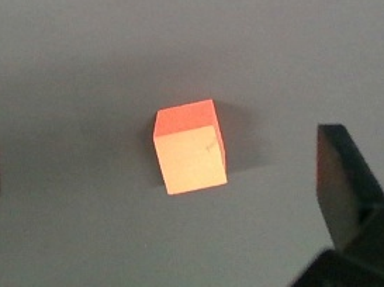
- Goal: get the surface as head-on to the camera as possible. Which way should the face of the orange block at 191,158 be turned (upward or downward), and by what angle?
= turn it 27 deg up
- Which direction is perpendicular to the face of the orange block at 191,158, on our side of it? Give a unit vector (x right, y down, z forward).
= (0.01, 0.42, -0.91)
